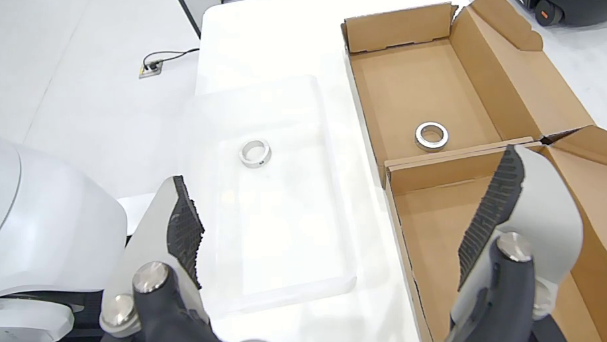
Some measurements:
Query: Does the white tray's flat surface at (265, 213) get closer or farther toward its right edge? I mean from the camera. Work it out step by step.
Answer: Normal (right, down, forward): x=-0.20, y=-0.48, z=-0.85
Result: Closer
